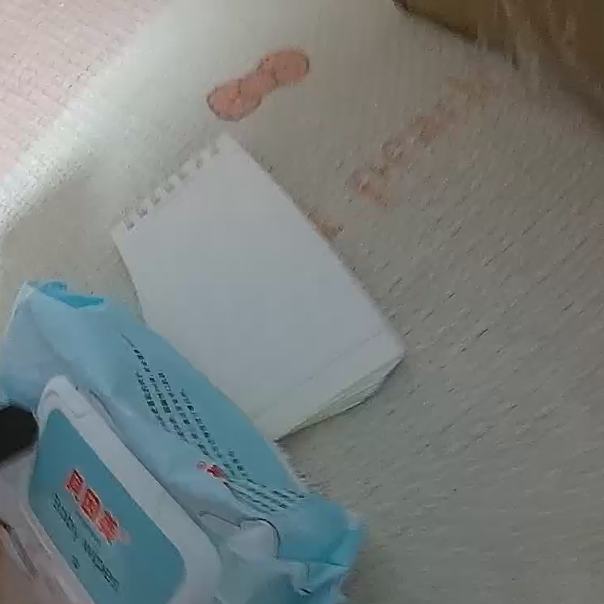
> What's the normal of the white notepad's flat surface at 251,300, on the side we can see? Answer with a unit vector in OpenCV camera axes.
[-0.41, -0.35, -0.84]
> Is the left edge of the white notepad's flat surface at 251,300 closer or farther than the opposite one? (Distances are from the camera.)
farther
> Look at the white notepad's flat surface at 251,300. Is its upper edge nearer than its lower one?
no
